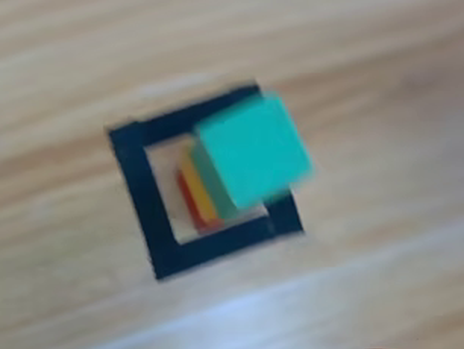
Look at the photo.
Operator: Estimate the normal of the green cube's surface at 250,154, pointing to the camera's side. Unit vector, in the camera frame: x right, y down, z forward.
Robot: (0.09, -0.23, -0.97)
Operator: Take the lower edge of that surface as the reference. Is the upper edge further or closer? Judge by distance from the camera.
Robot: Further
